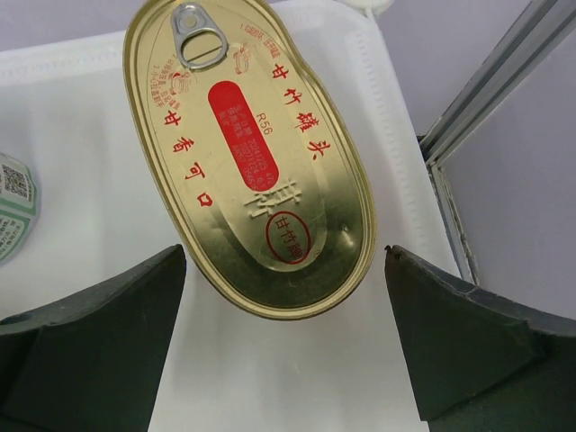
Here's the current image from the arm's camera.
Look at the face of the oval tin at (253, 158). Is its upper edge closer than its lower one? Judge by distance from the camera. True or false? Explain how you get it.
Normal (right, down, forward): [-0.05, -0.23, -0.97]
Result: false
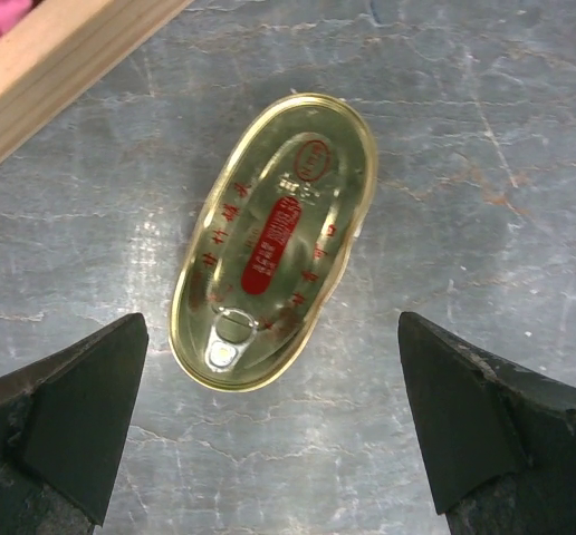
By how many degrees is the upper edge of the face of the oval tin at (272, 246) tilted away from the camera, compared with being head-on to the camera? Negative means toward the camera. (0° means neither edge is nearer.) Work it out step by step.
Normal (right, down, forward): [0.12, 0.13, -0.98]
Result: -5
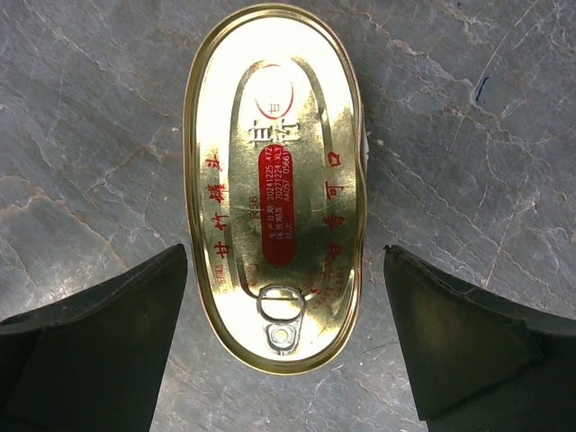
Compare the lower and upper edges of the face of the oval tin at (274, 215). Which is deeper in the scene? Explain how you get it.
Normal (right, down, forward): [-0.13, 0.22, -0.97]
Result: the lower edge
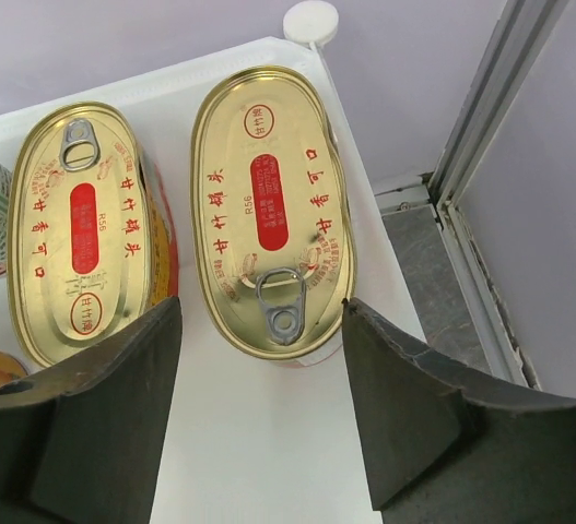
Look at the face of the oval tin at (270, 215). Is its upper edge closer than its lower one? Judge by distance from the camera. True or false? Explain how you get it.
Normal (right, down, forward): [-0.16, -0.33, -0.93]
Result: false
